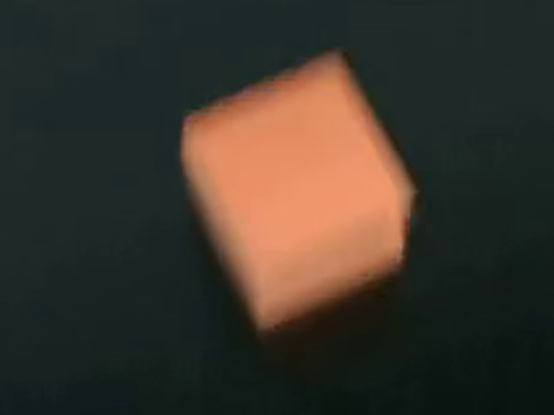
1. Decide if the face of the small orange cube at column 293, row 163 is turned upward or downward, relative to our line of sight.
Up
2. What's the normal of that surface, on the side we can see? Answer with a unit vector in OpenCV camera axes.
[0.00, -0.34, -0.94]
